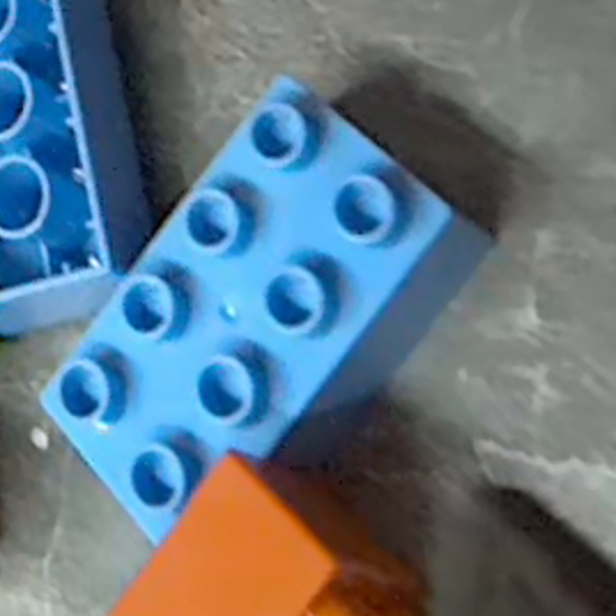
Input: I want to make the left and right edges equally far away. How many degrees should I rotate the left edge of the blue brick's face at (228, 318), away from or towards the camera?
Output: turn it 23 degrees towards the camera
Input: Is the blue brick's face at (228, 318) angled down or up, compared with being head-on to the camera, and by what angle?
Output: 10 degrees up
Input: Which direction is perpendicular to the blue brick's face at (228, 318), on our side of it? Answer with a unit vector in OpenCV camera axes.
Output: [-0.36, -0.16, -0.92]
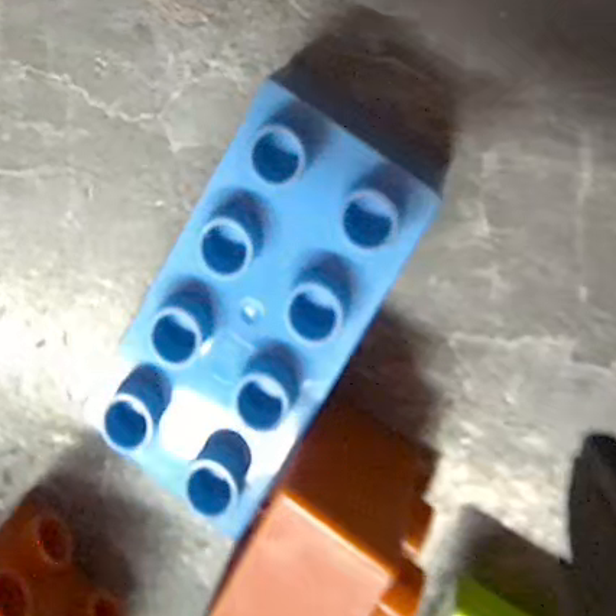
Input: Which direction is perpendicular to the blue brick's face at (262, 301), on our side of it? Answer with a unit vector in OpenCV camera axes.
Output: [-0.22, 0.34, -0.91]
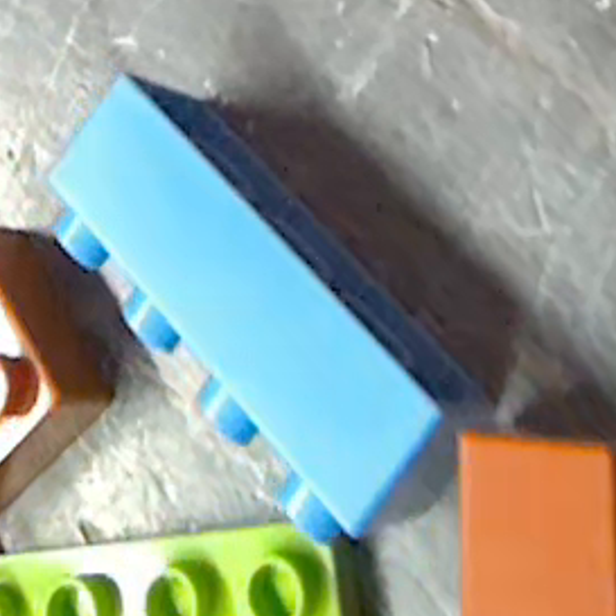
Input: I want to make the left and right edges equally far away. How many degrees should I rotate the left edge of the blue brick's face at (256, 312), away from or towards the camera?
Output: turn it 20 degrees towards the camera
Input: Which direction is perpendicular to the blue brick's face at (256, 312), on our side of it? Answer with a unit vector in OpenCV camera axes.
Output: [-0.32, -0.04, -0.95]
